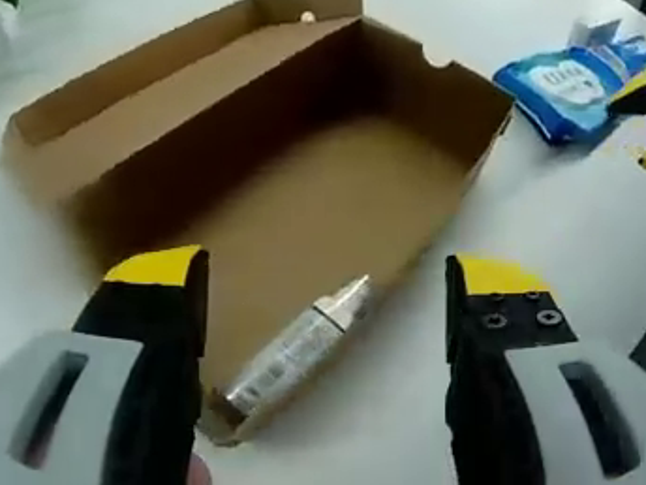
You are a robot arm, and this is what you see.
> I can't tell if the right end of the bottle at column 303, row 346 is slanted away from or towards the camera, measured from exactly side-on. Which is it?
away
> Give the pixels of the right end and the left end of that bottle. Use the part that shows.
column 370, row 278 and column 232, row 407
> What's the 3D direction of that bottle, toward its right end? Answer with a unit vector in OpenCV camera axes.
x=0.66, y=-0.62, z=0.42
